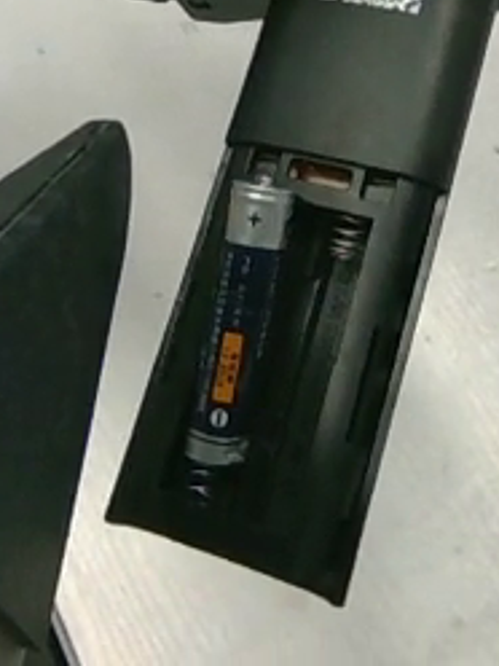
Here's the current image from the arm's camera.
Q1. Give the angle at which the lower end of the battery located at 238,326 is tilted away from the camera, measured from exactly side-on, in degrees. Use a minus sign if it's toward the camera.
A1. 2

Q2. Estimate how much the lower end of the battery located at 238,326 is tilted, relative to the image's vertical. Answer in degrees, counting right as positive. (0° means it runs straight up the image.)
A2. -10

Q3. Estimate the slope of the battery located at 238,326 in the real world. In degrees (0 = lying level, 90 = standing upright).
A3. 17°.

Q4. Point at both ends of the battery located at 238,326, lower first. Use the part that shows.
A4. 208,489 and 266,175

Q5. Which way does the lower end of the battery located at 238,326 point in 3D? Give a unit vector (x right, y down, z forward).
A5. x=-0.17, y=0.98, z=0.04

